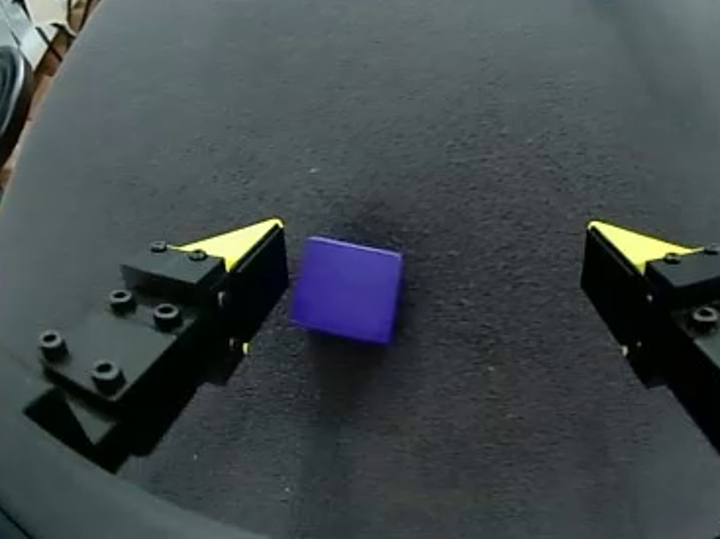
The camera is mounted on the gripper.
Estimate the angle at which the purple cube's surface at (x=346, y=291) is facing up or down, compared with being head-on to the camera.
up by 6 degrees
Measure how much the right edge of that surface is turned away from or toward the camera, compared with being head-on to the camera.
toward by 6 degrees
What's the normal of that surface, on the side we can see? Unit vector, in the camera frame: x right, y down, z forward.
(-0.08, -0.16, -0.98)
